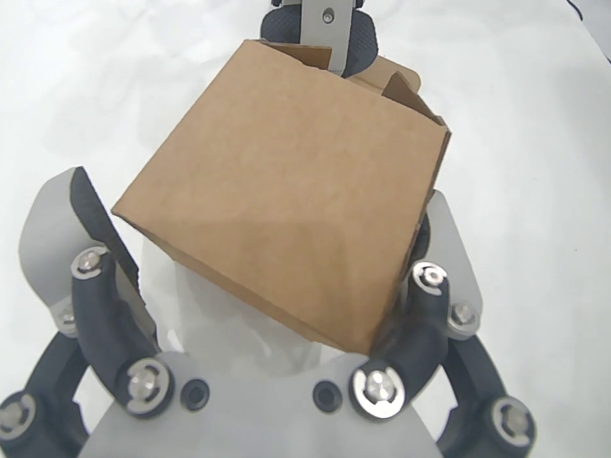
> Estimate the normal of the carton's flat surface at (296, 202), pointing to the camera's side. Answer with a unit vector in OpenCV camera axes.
(0.13, -0.23, -0.96)
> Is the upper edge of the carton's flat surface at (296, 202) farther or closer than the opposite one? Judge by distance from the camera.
Farther.
